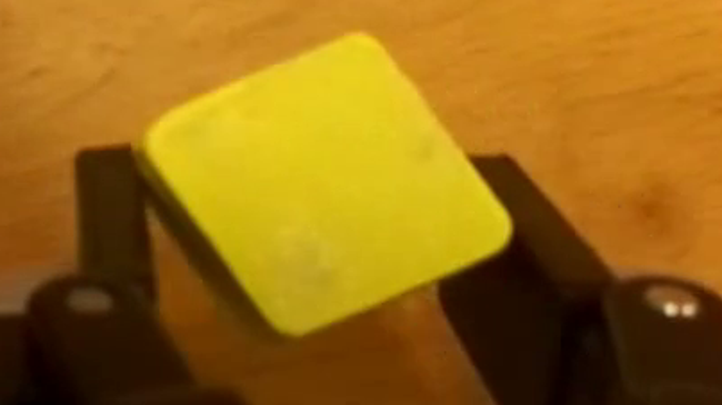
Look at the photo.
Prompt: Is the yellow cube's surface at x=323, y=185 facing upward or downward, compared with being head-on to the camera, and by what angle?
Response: upward by 22°

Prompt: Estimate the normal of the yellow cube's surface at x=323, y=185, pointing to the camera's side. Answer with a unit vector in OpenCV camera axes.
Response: [0.12, -0.36, -0.93]

